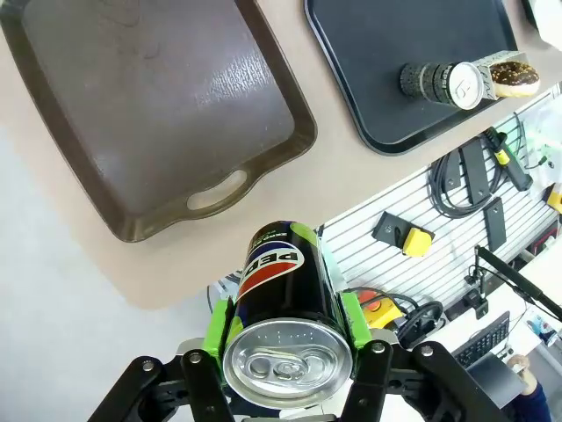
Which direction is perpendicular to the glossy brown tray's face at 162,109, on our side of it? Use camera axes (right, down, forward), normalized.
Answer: x=0.17, y=0.39, z=-0.91
